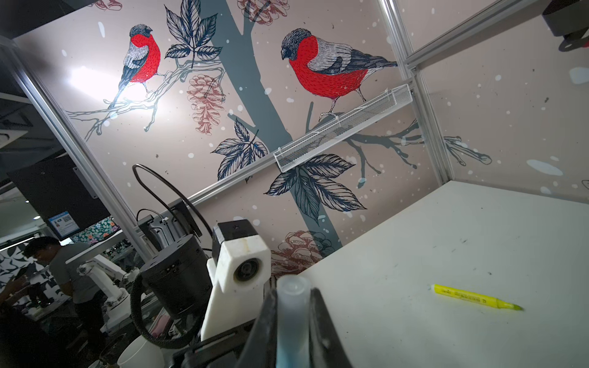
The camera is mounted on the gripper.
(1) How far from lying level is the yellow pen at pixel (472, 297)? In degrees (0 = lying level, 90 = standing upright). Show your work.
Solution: Ends: right (523, 309); left (431, 287)
Axis, left to right (right, down, forward): (0.63, -0.10, -0.77)
Up: (-0.45, -0.86, -0.22)
Result: 2 degrees
